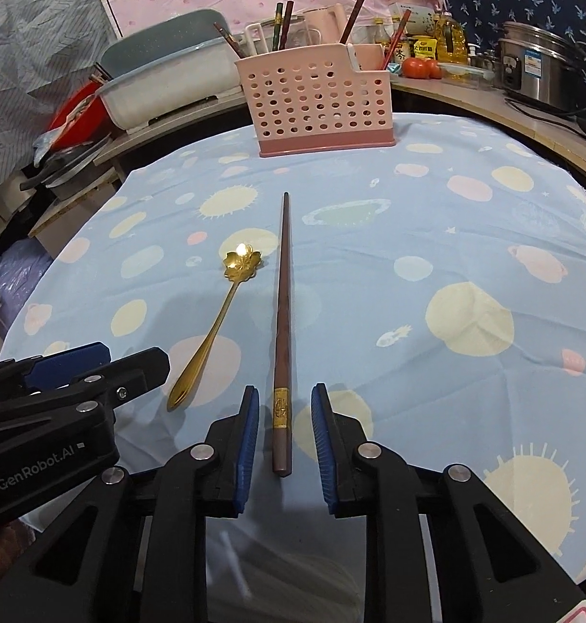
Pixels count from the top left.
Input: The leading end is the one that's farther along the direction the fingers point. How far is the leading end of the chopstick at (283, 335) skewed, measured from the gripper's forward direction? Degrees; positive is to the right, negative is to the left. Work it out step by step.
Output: Ends: upper (286, 192); lower (280, 477)
Axis, lower to upper (right, down, forward): [-0.01, -0.73, 0.68]
Fingers: [-0.02, -0.22, 0.98]
Result: 1
